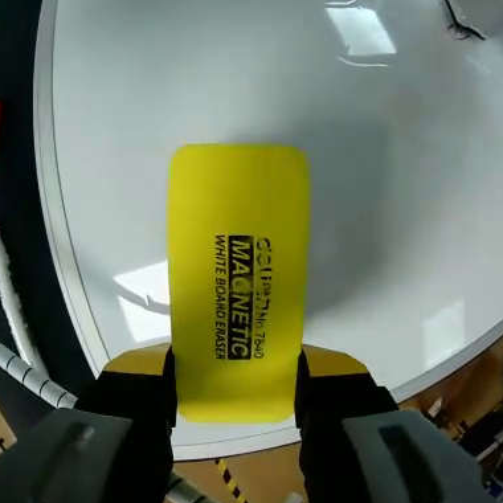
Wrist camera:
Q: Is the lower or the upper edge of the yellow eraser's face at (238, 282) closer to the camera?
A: upper
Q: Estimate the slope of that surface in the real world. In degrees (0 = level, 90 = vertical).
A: 1°
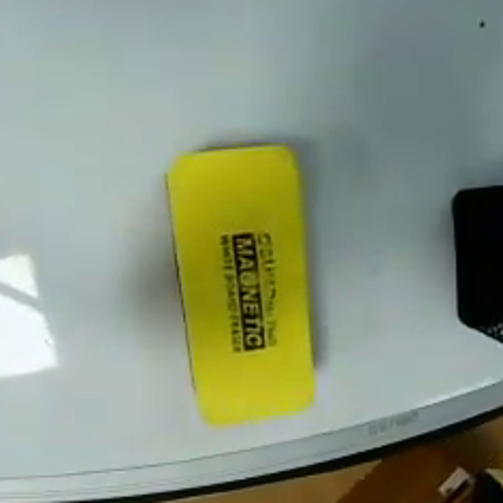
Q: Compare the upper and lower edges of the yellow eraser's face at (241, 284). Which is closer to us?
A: upper
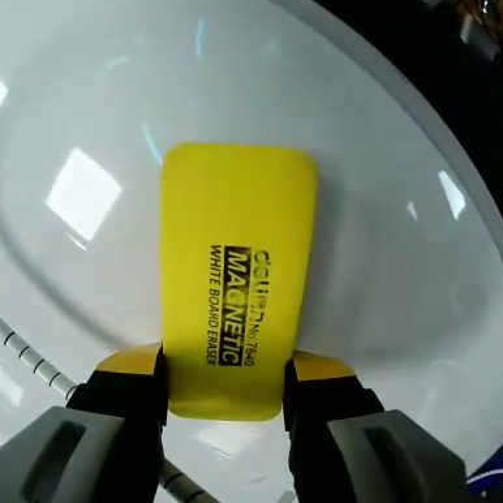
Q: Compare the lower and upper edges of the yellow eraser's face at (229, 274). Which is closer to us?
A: upper
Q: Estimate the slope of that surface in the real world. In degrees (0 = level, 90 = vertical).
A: 1°
